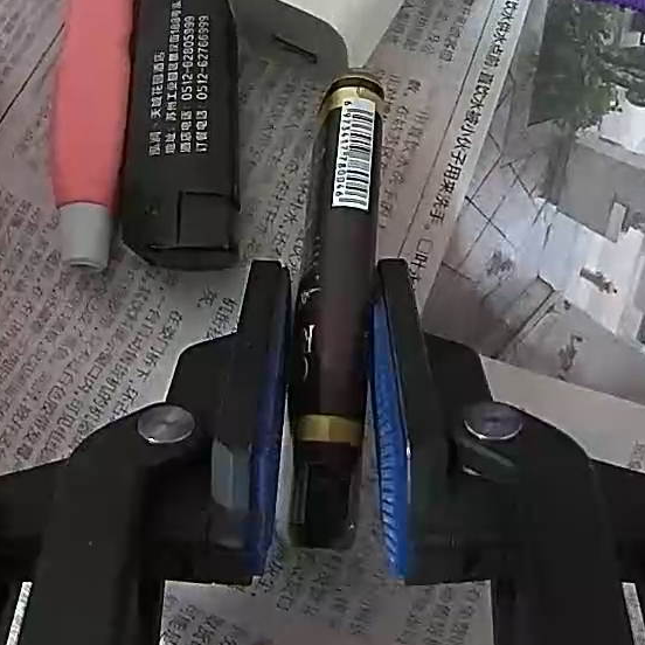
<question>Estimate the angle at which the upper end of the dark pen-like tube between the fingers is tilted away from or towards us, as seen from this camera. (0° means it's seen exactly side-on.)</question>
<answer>Away by 21°.</answer>
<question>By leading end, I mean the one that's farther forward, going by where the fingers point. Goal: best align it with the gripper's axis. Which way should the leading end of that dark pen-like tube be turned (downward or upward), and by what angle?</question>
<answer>Turn it down by 40°.</answer>
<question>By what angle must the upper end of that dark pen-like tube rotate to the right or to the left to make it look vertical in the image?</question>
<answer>Turn it left by 4°.</answer>
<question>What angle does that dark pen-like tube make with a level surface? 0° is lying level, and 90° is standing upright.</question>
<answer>6°.</answer>
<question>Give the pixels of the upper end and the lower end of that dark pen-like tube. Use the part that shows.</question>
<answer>[351, 73] and [318, 547]</answer>
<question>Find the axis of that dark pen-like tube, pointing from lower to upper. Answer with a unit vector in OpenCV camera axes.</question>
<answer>x=0.07, y=-0.95, z=0.31</answer>
